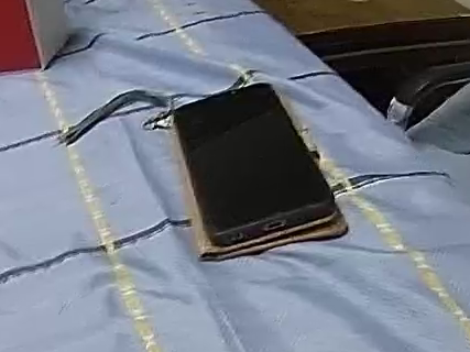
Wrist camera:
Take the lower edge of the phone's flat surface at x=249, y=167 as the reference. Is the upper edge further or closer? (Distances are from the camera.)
Further.

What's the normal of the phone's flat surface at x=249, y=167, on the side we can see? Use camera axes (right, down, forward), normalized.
(-0.23, -0.77, -0.59)

